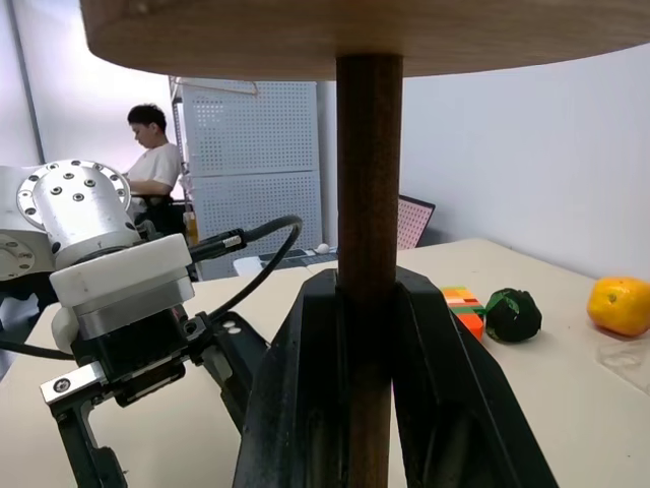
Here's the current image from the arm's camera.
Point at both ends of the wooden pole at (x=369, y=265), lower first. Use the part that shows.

(x=369, y=487) and (x=368, y=55)

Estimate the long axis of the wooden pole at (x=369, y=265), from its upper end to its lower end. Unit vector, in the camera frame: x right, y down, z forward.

(0.03, 0.98, 0.21)

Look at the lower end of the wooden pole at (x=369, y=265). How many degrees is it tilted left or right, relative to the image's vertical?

0°

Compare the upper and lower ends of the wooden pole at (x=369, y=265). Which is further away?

lower

